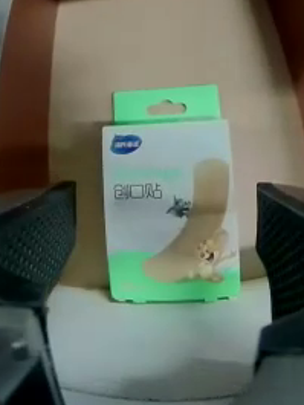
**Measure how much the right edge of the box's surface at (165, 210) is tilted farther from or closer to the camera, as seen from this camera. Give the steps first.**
Normal (right, down, forward): [-0.12, 0.25, -0.96]
Result: 4 degrees closer to the camera

